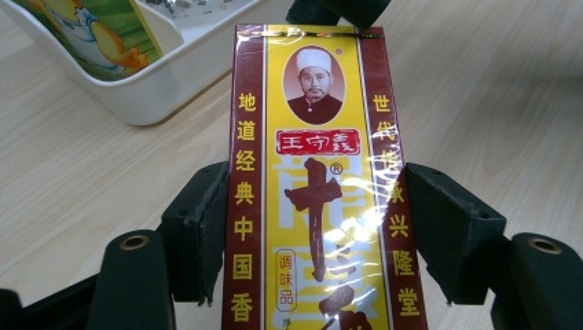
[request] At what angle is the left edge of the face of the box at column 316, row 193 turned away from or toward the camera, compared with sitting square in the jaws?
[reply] 4 degrees toward
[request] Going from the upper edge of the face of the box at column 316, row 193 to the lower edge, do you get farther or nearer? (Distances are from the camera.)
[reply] Nearer
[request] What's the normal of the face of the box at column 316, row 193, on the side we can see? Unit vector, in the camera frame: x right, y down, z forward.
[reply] x=0.07, y=-0.34, z=-0.94
